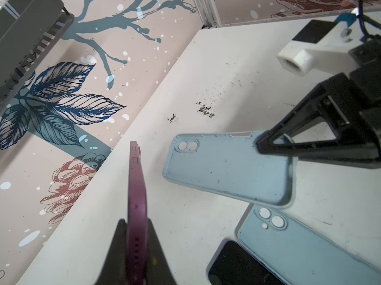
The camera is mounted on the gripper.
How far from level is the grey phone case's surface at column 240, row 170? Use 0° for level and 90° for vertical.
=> 3°.
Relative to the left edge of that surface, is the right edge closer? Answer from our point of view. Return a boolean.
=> True
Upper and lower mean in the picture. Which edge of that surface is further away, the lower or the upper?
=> Upper.
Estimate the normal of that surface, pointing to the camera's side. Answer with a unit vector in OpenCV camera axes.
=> (-0.39, -0.41, -0.82)
